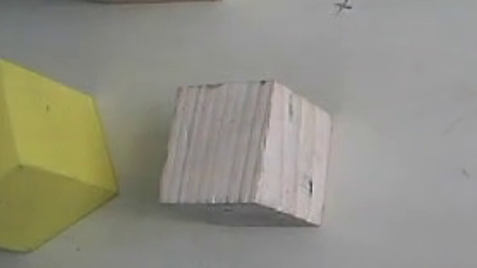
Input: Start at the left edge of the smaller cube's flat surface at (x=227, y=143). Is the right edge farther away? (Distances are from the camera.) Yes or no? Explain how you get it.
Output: Normal (right, down, forward): x=-0.58, y=-0.24, z=-0.78
Result: No.
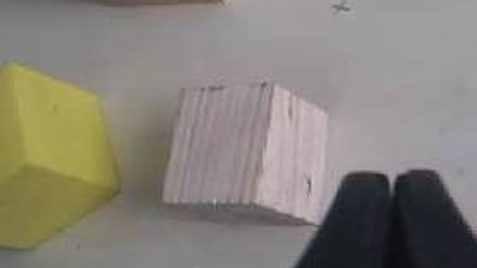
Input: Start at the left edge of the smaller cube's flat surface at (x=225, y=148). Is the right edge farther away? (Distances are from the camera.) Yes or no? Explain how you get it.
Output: Normal (right, down, forward): x=-0.56, y=-0.24, z=-0.79
Result: No.
